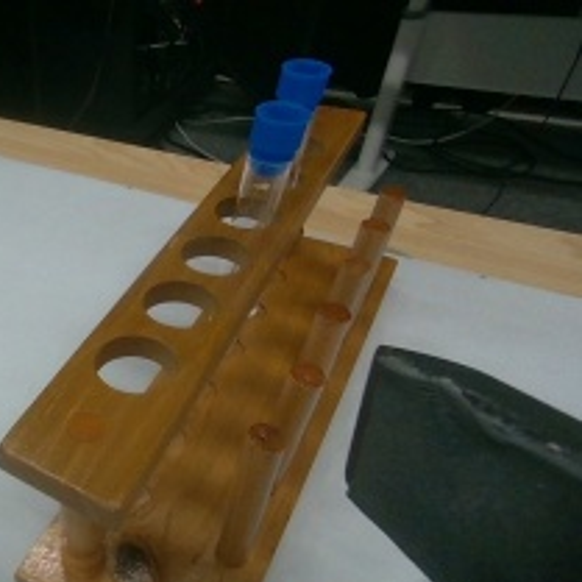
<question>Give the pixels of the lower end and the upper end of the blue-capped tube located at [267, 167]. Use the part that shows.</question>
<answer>[249, 228] and [286, 103]</answer>
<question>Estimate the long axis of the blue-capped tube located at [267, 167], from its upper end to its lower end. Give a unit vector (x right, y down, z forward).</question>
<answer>x=-0.24, y=0.66, z=0.71</answer>
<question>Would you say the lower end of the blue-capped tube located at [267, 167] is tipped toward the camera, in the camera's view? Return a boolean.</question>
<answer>false</answer>
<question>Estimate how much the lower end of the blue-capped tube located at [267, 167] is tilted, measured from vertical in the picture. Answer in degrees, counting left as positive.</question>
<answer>16</answer>
